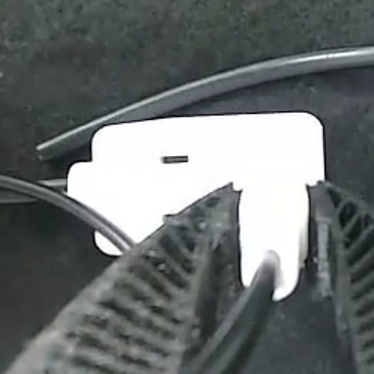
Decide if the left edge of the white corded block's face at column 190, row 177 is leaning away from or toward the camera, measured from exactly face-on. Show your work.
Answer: Normal (right, down, forward): [-0.25, -0.07, -0.97]
Result: away from the camera
